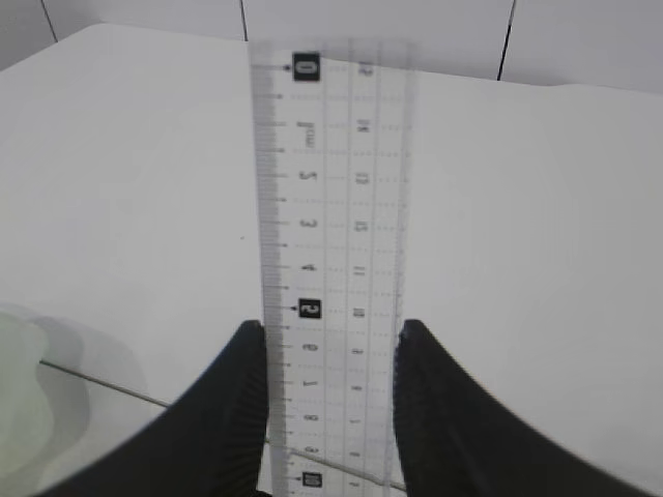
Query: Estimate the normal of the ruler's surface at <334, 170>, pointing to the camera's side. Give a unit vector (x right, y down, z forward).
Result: x=-0.06, y=0.33, z=-0.94
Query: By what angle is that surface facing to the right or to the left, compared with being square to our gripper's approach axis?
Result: 5 degrees to the left
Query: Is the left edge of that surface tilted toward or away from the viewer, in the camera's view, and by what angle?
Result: 3 degrees away from the viewer
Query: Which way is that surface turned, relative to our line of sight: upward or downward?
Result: downward
